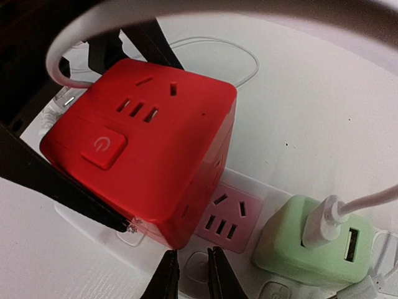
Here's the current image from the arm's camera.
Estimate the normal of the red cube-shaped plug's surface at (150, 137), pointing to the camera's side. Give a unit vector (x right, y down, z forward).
x=-0.01, y=-0.54, z=-0.84
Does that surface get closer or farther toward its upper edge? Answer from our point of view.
farther
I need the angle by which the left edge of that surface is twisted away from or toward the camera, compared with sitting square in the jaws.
away from the camera by 1 degree
